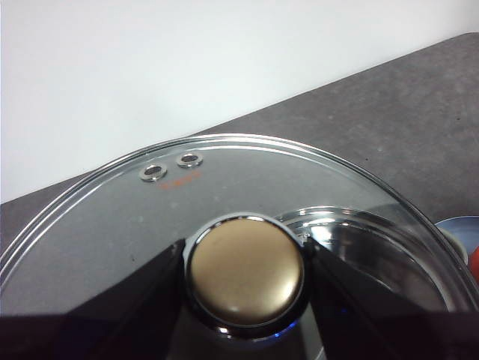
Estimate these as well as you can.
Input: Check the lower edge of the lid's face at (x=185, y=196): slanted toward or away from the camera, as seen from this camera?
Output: Toward
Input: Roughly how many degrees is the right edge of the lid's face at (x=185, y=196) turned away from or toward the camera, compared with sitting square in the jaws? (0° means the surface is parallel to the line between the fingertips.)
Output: Toward by 1°
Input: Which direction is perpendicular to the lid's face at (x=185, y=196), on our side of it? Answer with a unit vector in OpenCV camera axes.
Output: (-0.03, -0.64, -0.77)
